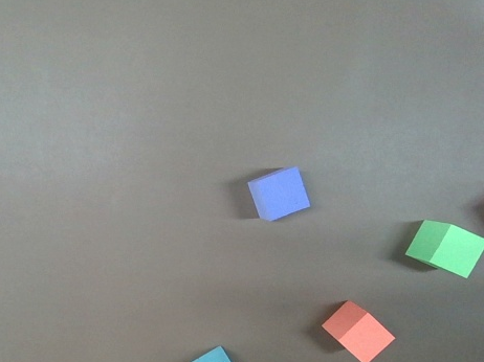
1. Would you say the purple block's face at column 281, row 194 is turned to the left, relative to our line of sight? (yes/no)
No
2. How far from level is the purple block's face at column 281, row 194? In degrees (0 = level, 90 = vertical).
2°
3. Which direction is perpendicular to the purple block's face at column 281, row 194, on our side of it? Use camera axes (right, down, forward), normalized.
(0.17, -0.03, -0.98)
